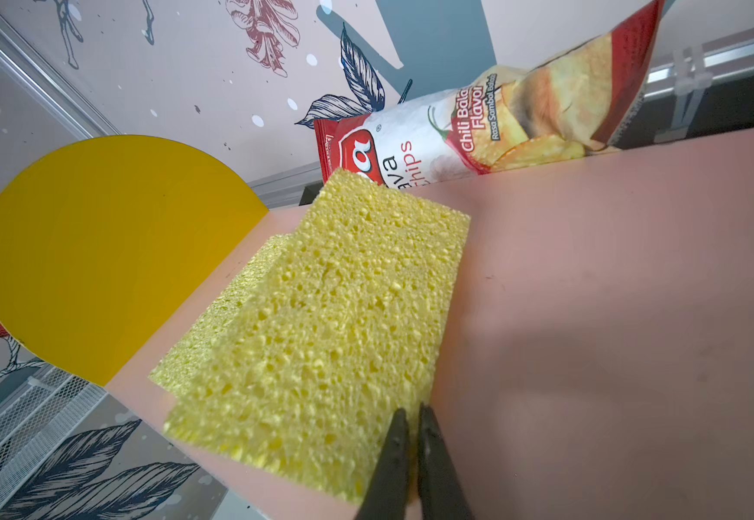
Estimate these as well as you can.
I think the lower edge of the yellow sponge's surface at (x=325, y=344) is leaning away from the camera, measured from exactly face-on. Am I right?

no

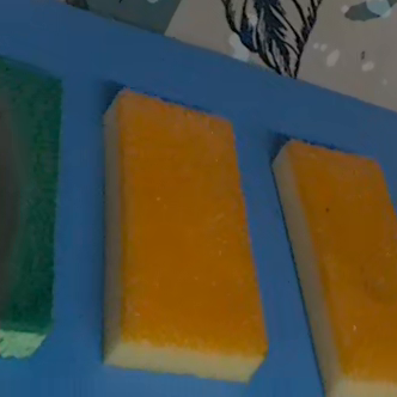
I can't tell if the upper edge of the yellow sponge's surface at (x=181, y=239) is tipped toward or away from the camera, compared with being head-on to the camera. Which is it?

away from the camera

